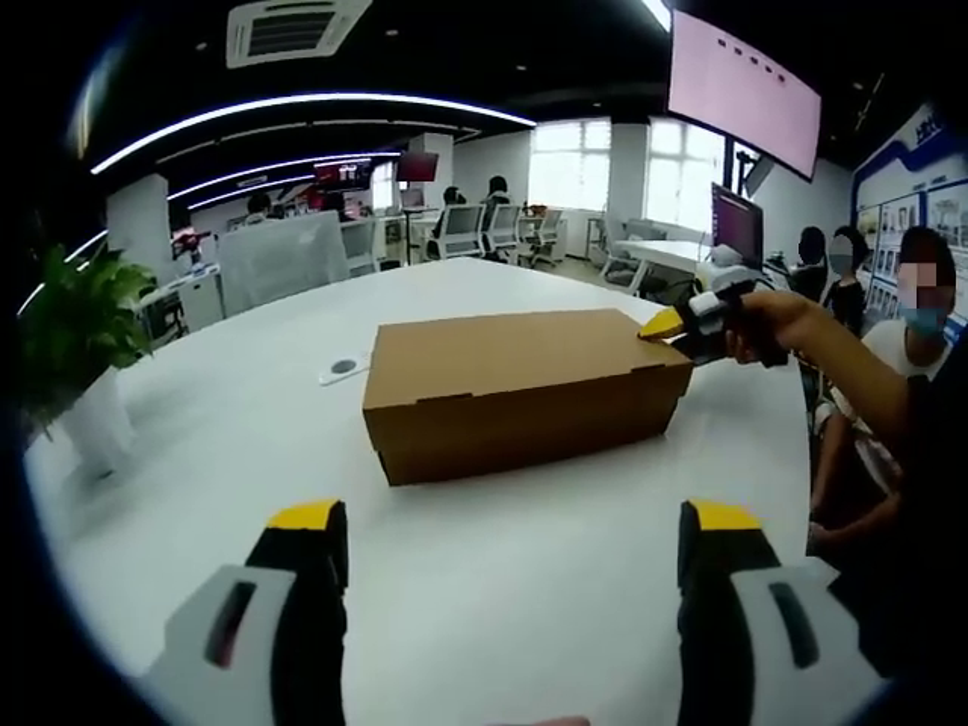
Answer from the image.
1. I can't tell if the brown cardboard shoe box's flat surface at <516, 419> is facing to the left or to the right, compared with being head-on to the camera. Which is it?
To the right.
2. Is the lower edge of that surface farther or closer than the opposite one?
Farther.
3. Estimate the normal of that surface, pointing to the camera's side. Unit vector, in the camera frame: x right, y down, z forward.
(0.21, 0.50, -0.84)
